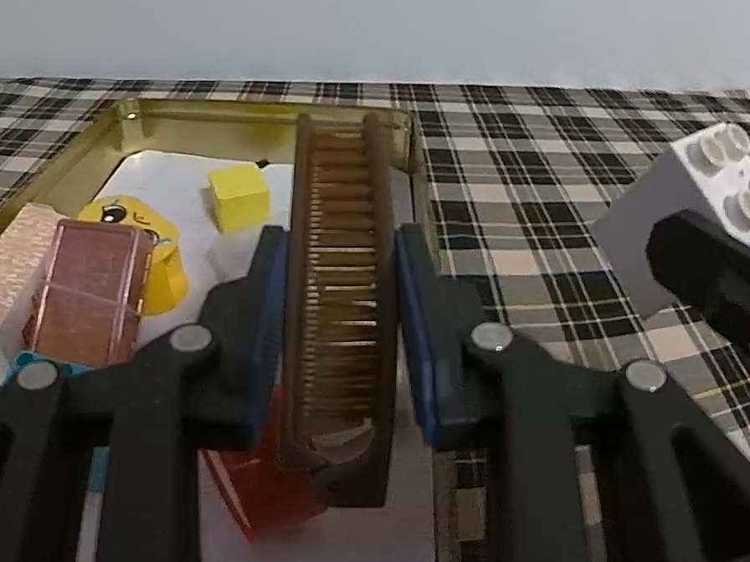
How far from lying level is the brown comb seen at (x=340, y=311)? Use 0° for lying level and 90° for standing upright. 29°
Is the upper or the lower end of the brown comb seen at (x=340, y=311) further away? upper
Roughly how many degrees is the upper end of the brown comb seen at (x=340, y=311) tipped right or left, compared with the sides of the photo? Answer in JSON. {"direction": "right", "degrees": 2}
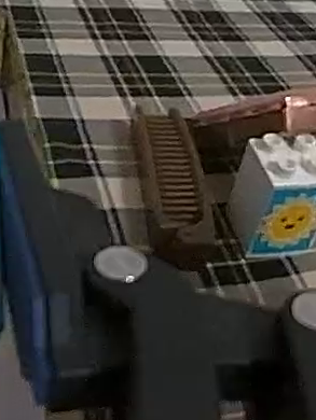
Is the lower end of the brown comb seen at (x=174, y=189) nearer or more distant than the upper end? nearer
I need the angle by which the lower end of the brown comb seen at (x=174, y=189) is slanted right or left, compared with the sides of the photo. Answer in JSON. {"direction": "right", "degrees": 10}
